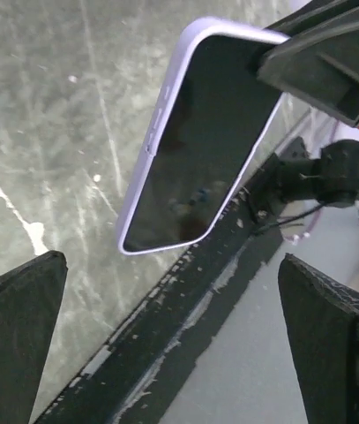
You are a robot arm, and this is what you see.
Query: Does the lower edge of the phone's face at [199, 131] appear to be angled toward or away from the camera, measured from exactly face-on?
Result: Away
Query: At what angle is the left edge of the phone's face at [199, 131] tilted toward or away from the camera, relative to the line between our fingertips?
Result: 31° toward
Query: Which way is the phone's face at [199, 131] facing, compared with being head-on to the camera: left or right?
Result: Right
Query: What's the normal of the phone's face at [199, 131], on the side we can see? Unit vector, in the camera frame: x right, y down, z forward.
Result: x=0.50, y=0.66, z=-0.57
